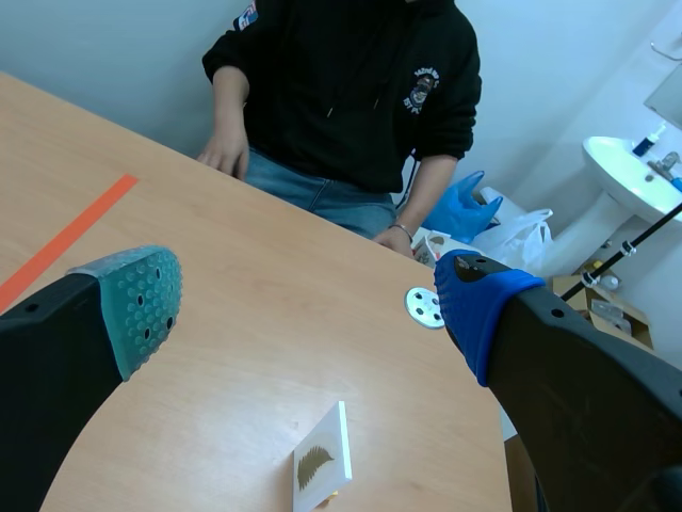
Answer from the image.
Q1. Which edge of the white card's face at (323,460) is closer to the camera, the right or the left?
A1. the right edge

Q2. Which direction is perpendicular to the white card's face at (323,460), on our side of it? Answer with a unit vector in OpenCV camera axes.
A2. x=-0.89, y=-0.24, z=-0.40

